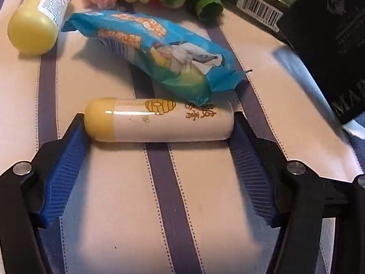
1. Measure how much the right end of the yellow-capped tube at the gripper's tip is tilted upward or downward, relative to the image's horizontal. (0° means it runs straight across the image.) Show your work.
Ends: right (233, 124); left (84, 117)
Result: Down by 3 degrees.
